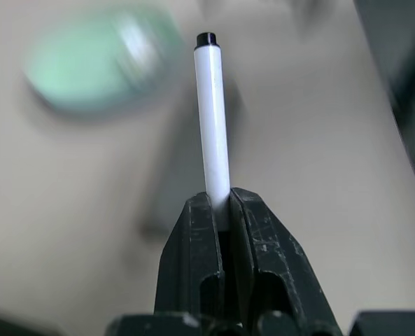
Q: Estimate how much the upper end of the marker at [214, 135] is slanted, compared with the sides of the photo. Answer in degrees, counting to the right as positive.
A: -5
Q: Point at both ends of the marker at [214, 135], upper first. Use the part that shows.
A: [205, 32] and [222, 230]
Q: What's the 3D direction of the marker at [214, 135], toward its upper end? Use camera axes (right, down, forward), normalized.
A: (-0.08, -1.00, 0.04)
